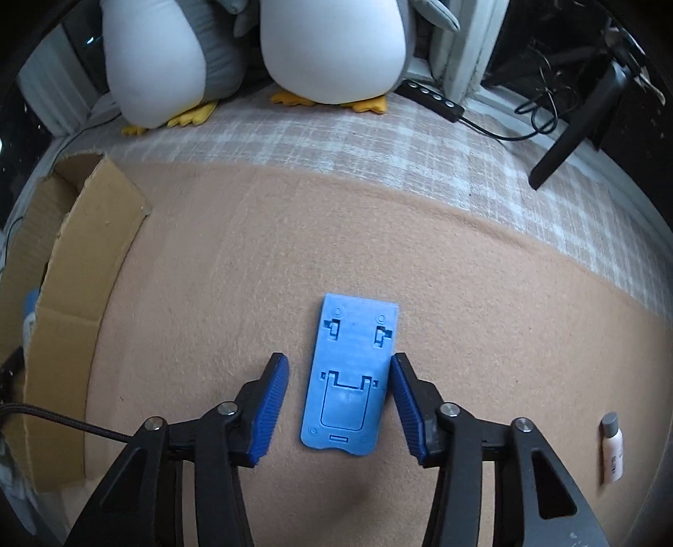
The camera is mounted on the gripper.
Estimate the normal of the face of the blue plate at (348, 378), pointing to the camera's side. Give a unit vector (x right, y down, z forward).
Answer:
(-0.03, -0.33, -0.94)
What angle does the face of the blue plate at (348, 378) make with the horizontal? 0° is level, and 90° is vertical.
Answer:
2°
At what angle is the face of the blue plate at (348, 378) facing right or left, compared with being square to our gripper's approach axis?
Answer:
left by 2°
